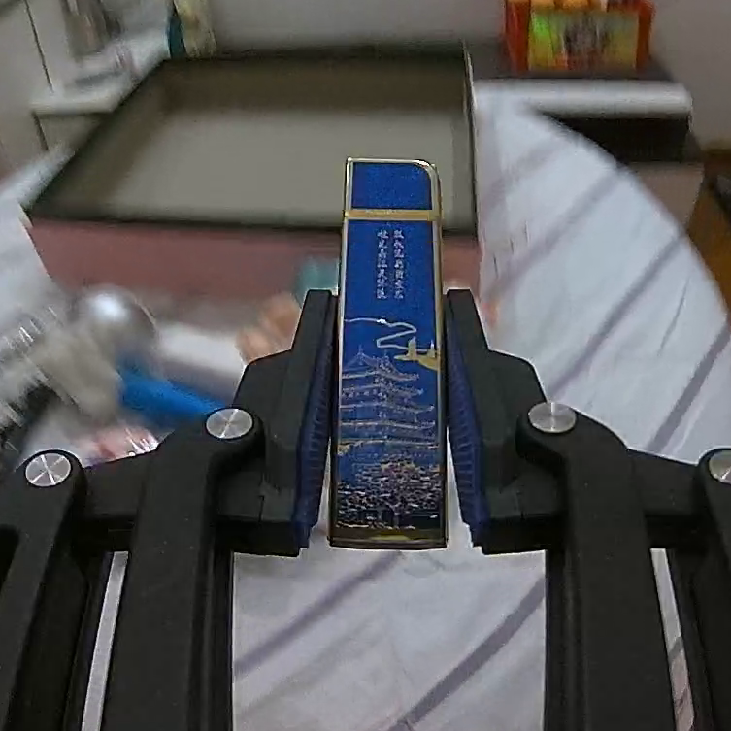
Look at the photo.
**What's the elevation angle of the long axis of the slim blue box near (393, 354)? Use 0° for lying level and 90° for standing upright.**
19 deg

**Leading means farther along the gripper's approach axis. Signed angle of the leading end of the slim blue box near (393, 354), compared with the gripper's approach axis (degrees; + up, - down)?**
37

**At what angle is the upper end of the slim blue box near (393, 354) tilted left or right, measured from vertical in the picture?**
1 deg left

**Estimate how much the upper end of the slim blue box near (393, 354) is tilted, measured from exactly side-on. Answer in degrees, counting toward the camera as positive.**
-22

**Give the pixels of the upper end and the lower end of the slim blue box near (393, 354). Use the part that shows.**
(390, 156) and (395, 550)

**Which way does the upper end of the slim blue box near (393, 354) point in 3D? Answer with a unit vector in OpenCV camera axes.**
x=0.01, y=-0.95, z=0.32

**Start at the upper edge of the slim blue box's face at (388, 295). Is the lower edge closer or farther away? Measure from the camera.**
Closer

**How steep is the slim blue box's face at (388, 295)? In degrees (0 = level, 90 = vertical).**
17 deg

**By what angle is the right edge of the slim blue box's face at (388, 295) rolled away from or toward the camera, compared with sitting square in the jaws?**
3 deg away

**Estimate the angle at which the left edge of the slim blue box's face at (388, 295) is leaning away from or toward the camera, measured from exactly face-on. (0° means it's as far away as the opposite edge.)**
4 deg toward

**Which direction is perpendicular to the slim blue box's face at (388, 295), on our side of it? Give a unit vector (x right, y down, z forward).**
x=0.03, y=-0.37, z=-0.93

